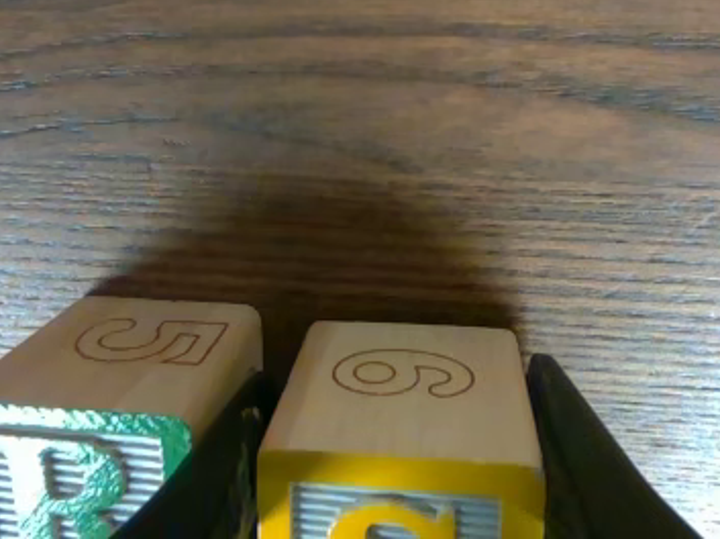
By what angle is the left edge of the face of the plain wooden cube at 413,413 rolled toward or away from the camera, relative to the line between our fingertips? 0°
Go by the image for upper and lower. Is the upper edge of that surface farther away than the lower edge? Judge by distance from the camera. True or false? true
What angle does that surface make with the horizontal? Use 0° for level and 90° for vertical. 85°
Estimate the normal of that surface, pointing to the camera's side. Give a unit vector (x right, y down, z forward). (-0.01, -0.90, -0.43)
